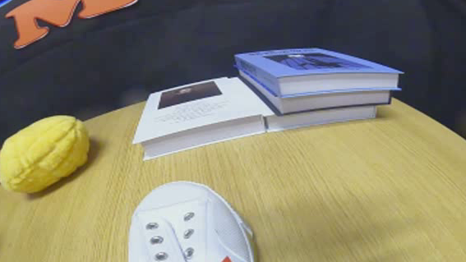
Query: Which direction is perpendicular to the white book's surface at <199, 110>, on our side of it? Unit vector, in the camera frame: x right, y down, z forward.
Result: (-0.14, -0.86, -0.48)
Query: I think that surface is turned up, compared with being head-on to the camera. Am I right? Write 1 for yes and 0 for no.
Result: 1
